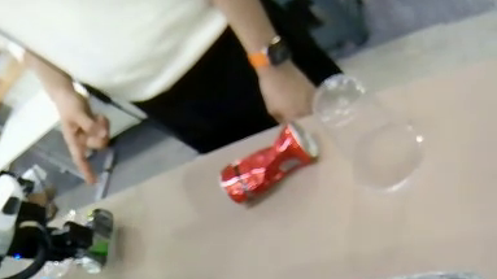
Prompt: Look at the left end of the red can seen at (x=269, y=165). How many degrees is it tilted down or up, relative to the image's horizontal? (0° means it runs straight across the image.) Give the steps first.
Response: Ends: left (x=226, y=193); right (x=312, y=137)
Result: down by 33°

